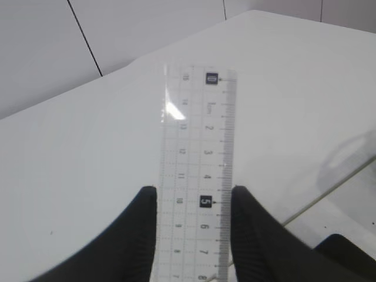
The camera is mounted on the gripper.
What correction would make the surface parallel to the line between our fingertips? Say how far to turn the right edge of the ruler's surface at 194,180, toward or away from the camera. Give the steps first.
Normal (right, down, forward): x=-0.01, y=0.10, z=-1.00
Line between the fingertips: x=1.00, y=0.01, z=-0.01
Result: 0 degrees.
